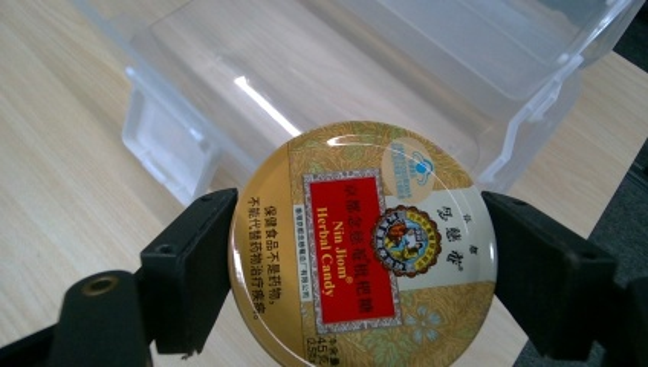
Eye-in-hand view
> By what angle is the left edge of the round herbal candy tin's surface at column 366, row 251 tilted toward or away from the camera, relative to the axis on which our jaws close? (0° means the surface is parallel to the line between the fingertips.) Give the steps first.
Normal (right, down, forward): x=0.01, y=-0.20, z=-0.98
Line between the fingertips: x=1.00, y=0.01, z=0.01
Result: 0 degrees
